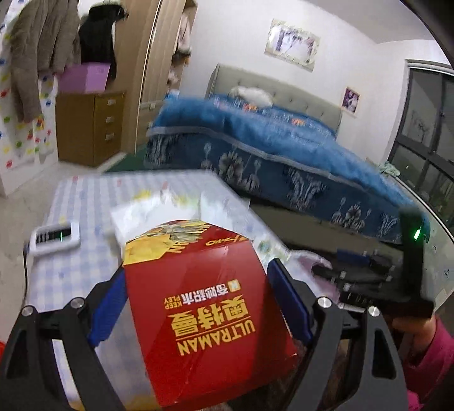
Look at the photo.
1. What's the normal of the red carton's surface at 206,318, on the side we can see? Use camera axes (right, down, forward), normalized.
x=0.20, y=-0.61, z=-0.76
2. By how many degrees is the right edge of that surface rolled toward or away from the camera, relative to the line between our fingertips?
4° away from the camera
